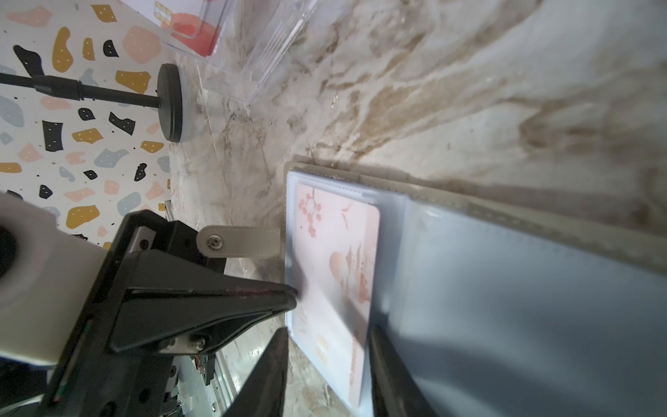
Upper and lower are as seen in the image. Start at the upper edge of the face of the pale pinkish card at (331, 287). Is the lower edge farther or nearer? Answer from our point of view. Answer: Farther.
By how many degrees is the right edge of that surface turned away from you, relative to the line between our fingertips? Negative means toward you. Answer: -46
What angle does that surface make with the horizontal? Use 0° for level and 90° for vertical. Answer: 3 deg.
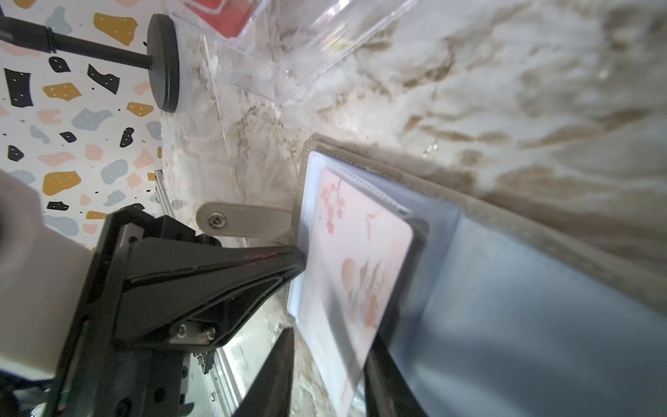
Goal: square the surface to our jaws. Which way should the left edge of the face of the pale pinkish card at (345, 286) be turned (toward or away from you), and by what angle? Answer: Turn it toward me by 58 deg.
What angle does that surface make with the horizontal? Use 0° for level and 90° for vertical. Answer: 12 deg.
